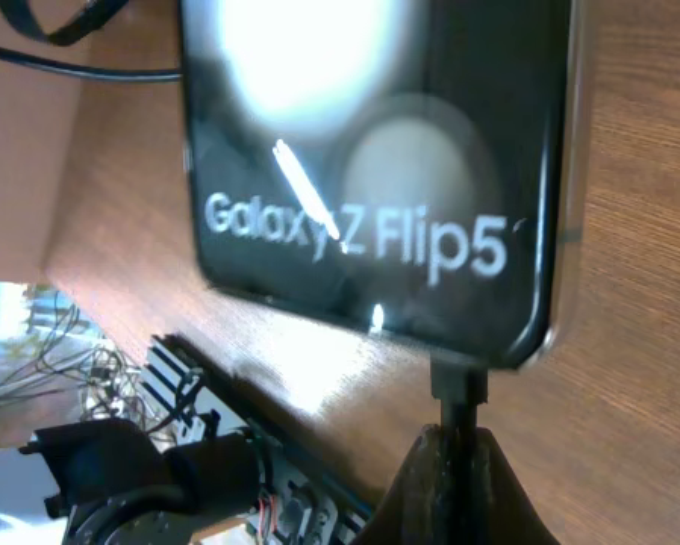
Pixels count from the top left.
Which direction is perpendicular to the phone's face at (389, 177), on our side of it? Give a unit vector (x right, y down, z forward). [-0.73, 0.14, -0.67]
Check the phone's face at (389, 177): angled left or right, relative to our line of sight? Left
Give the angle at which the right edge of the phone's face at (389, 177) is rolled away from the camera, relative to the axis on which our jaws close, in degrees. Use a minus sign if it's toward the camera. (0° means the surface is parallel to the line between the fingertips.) -32
